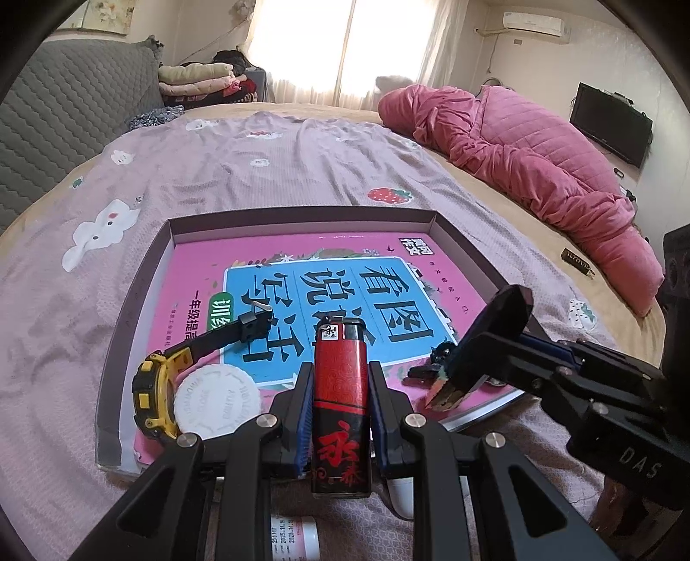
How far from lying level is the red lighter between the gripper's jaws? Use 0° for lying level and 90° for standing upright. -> 10 deg.
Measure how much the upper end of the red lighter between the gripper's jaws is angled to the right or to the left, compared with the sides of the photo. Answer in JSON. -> {"direction": "none", "degrees": 0}
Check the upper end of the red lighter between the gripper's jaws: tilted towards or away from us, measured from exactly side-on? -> Away.
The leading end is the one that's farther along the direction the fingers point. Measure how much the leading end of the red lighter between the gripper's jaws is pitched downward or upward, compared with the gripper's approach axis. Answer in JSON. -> {"direction": "up", "degrees": 42}
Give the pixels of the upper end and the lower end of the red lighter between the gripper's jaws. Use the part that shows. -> [340, 316] and [340, 498]
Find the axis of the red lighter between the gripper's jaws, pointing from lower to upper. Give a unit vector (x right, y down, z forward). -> (0.00, -0.80, 0.60)
